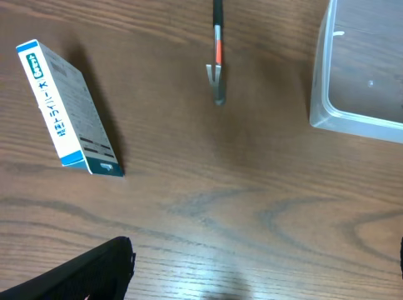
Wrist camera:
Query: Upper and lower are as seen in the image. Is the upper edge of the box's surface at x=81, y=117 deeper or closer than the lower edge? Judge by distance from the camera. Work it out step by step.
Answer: Normal (right, down, forward): (0.89, -0.43, -0.10)
Result: deeper
